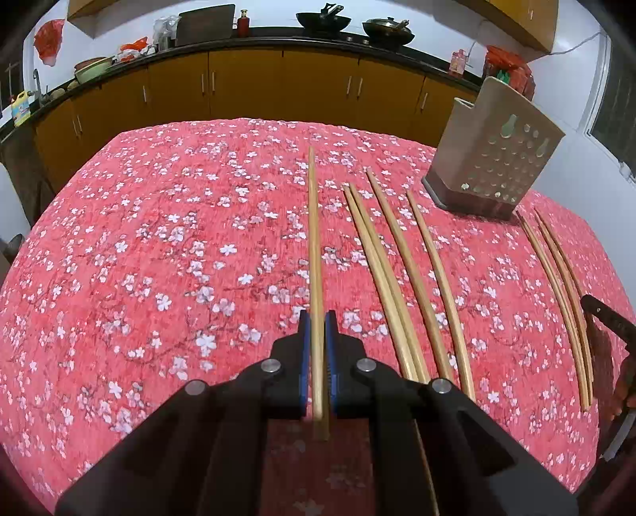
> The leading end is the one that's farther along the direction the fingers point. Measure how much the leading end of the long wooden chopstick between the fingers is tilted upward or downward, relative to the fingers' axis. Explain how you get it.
Ends: upper 311,147; lower 321,440
Axis, lower to upper (right, down, forward): x=-0.03, y=-0.75, z=0.66
Fingers: x=-0.01, y=-0.26, z=0.97
Result: 33° up
